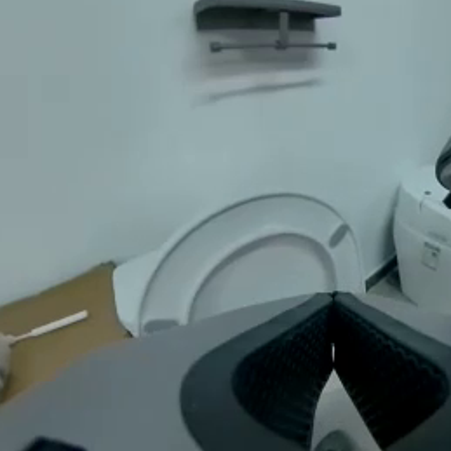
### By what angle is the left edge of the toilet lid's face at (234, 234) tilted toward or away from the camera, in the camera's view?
20° toward

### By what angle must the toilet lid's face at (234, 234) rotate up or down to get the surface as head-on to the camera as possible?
turn it 20° up

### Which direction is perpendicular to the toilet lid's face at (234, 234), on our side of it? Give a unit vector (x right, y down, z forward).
x=0.29, y=0.30, z=-0.91

